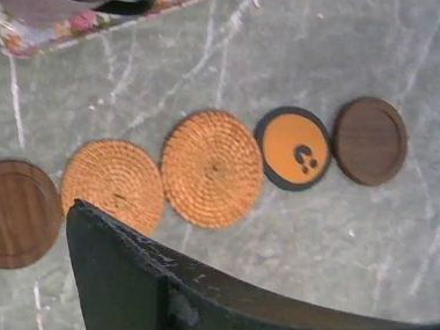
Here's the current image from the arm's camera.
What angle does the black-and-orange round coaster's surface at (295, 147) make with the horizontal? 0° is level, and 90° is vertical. 0°
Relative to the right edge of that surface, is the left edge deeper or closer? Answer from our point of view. closer
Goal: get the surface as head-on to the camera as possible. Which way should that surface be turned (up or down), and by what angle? turn it down by 4°
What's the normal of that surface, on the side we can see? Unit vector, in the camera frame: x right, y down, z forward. (0.65, -0.01, -0.76)
